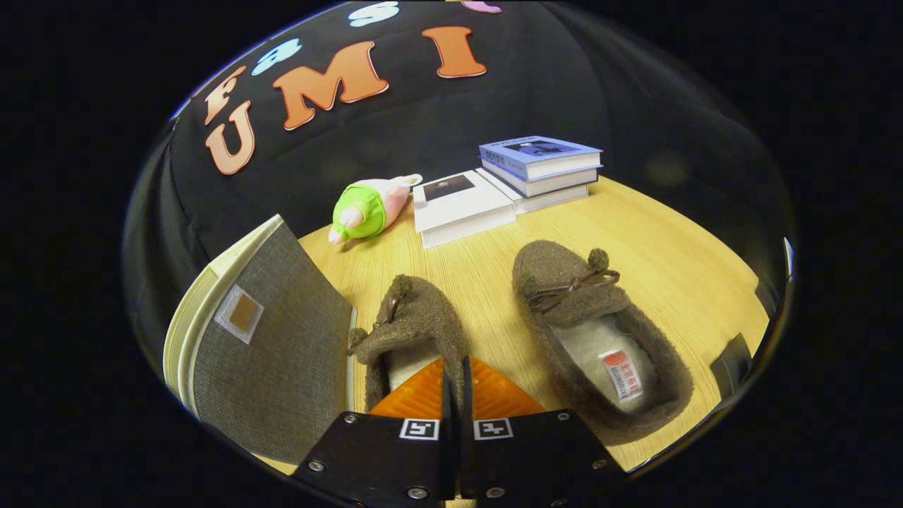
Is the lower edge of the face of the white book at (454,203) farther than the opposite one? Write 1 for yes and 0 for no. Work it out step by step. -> Normal (right, down, forward): [-0.29, -0.74, -0.60]
Result: 0
